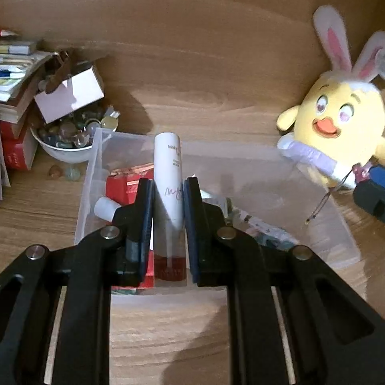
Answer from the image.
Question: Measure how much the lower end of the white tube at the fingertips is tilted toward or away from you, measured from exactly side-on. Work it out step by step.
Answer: Ends: lower column 170, row 281; upper column 166, row 132
Axis, upper to lower (right, down, forward): x=0.07, y=0.93, z=-0.36
Result: 20 deg toward.

